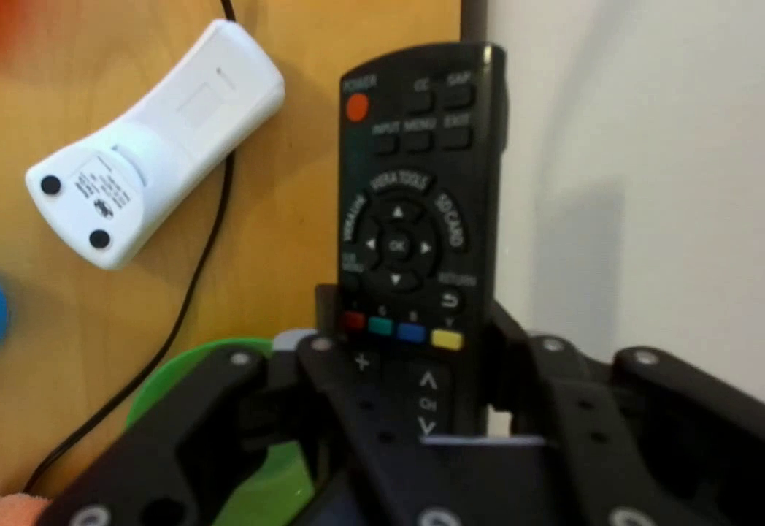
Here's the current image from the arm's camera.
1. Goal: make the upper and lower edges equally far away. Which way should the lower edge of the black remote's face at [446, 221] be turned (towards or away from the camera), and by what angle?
turn it 1° towards the camera
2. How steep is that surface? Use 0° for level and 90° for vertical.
41°
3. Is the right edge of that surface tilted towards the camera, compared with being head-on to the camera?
yes
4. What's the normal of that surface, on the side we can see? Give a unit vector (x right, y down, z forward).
[-0.45, 0.08, -0.89]
